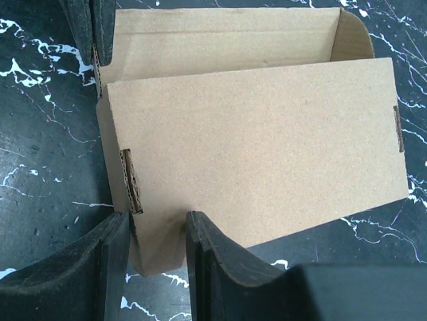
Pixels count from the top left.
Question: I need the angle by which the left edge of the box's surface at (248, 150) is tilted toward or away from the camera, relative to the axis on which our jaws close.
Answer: 17° toward the camera

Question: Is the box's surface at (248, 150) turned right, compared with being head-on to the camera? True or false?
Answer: True

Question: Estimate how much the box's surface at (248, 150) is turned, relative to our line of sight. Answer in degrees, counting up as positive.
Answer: 7

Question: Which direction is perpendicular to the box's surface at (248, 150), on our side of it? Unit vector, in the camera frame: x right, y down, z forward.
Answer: x=0.44, y=-0.08, z=-0.90

